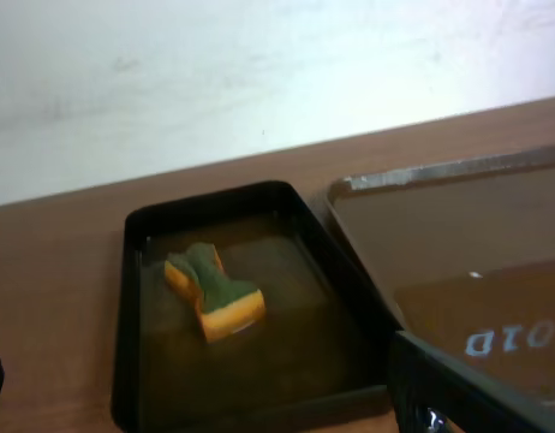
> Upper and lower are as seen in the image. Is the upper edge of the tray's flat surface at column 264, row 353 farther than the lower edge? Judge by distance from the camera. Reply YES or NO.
YES
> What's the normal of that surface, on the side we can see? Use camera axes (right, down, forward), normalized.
[-0.07, -0.84, -0.54]
